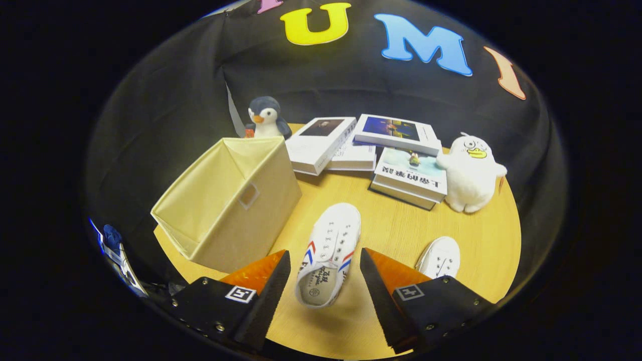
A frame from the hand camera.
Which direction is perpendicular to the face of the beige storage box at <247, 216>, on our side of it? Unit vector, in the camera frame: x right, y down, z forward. [0.93, 0.19, -0.33]
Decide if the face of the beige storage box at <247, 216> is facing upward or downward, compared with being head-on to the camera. down
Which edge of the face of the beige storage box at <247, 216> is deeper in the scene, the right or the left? right
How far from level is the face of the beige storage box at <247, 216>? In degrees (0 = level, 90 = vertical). 90 deg
